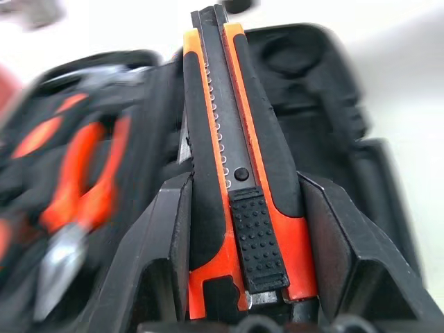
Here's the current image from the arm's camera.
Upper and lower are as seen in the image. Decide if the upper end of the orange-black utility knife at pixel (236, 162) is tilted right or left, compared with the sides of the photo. left
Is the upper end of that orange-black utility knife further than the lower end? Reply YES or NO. YES
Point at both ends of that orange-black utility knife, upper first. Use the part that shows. (210, 6) and (262, 317)
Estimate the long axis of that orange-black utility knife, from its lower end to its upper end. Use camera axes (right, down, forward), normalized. x=-0.11, y=-0.86, z=0.50
